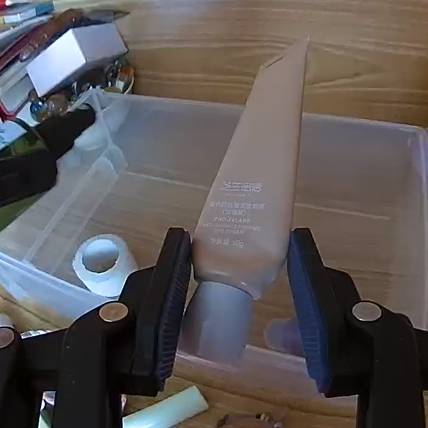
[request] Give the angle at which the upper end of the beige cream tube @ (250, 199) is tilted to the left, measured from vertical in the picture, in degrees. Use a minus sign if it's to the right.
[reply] -15
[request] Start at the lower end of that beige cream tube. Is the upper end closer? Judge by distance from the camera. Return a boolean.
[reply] false
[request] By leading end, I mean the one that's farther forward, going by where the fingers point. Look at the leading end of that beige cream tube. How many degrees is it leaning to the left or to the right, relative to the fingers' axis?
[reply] 17° right
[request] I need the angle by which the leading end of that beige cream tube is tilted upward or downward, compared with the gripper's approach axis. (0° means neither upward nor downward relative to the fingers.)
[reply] 36° up
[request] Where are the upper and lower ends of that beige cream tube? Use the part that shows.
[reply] (291, 36) and (206, 359)
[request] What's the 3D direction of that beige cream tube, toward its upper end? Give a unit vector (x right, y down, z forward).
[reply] (0.27, -0.85, 0.46)
